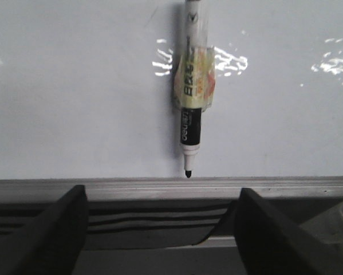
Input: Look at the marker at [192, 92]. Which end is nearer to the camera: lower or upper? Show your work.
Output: Ends: upper [196, 0]; lower [188, 177]
Axis, lower to upper (right, down, forward): x=0.02, y=-0.92, z=-0.39
Result: Upper
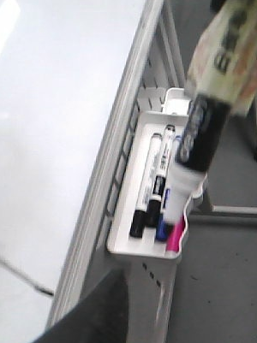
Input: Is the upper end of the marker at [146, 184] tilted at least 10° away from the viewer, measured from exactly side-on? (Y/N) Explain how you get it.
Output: Ends: upper [158, 133]; lower [134, 237]
Axis, lower to upper (right, down, forward): x=0.22, y=-0.85, z=0.48
Result: Y
